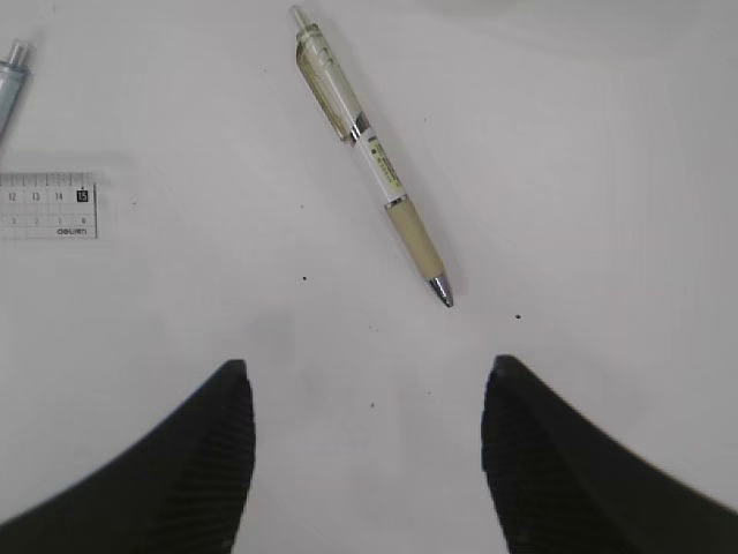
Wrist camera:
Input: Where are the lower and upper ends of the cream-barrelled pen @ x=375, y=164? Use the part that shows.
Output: x=455, y=304 and x=287, y=10
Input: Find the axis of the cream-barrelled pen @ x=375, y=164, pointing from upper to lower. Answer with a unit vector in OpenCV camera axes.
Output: (0.50, 0.86, 0.12)
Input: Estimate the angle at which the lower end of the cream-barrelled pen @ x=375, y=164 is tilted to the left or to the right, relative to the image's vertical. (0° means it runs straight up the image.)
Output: 30 degrees to the right
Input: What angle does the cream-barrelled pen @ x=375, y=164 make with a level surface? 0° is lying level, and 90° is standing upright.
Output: 0 degrees
